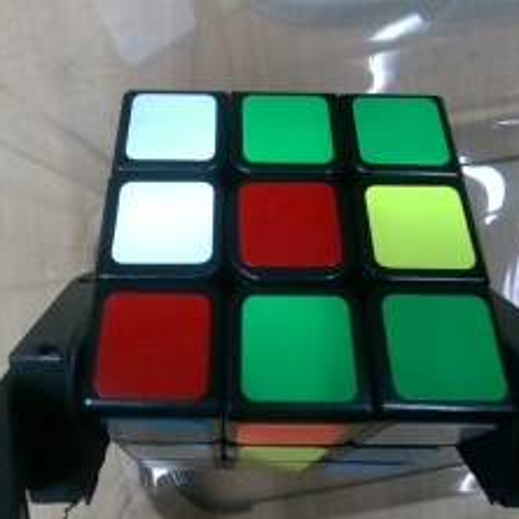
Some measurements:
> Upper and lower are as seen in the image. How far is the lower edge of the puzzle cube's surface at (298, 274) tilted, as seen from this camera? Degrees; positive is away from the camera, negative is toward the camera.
-28
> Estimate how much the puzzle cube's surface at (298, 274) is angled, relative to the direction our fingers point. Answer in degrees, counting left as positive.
1
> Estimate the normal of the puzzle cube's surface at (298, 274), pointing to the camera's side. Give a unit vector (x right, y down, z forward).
[0.06, -0.50, -0.86]
